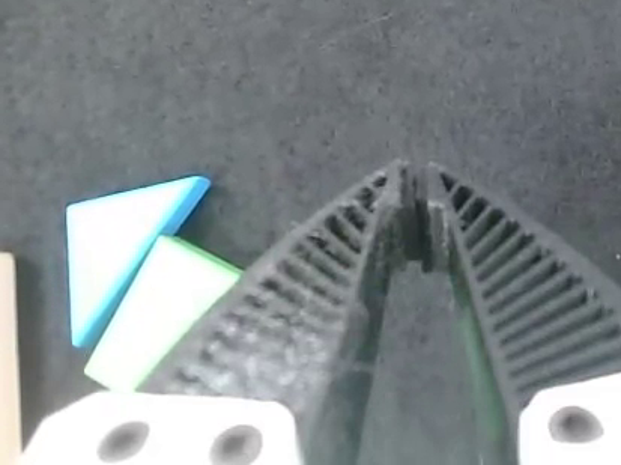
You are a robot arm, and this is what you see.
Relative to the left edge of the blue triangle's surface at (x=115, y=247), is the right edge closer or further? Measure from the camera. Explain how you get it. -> Normal (right, down, forward): [-0.29, -0.05, -0.96]
Result: Closer
